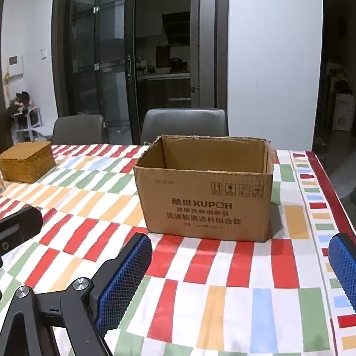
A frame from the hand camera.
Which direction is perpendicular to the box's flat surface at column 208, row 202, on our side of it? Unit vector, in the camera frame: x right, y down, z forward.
(-0.29, 0.53, -0.80)
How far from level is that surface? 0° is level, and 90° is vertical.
87°
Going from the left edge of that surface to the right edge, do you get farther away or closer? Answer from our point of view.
closer
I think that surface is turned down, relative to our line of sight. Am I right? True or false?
true
